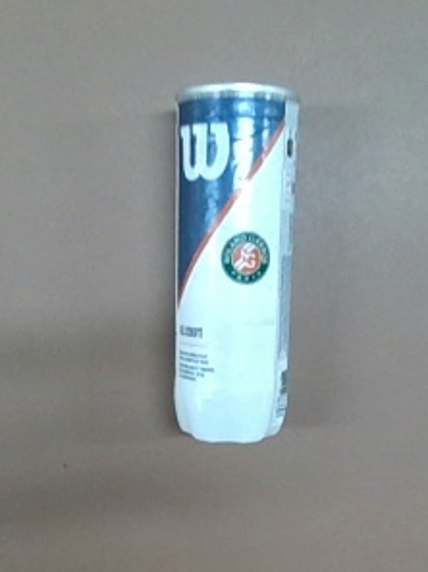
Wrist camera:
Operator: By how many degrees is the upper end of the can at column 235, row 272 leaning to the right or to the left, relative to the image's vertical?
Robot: 0 degrees.
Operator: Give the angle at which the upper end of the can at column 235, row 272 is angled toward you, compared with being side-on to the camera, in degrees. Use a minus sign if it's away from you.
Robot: 3
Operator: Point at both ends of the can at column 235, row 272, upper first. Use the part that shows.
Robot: column 237, row 83 and column 234, row 442
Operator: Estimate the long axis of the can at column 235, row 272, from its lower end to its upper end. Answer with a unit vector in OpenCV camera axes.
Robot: x=0.00, y=-1.00, z=-0.06
